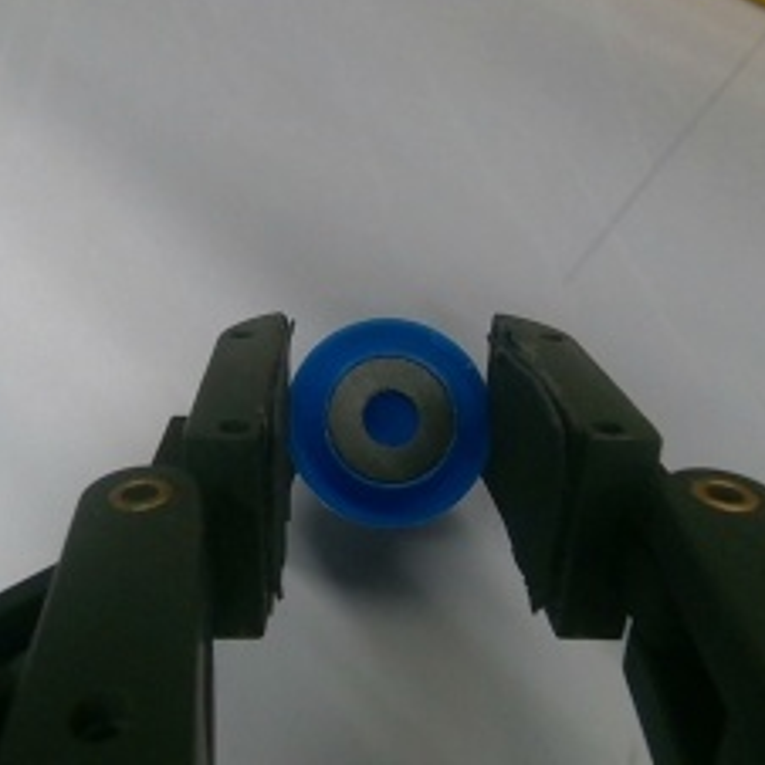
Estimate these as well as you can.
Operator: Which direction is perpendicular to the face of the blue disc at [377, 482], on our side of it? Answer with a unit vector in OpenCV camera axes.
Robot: x=0.07, y=-0.06, z=-1.00
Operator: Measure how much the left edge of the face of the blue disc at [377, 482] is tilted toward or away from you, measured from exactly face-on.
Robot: Toward by 4 degrees
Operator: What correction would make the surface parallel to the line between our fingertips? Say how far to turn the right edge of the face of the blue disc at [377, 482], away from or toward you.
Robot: 0 degrees
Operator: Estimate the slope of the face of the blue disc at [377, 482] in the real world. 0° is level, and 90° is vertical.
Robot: 21 degrees
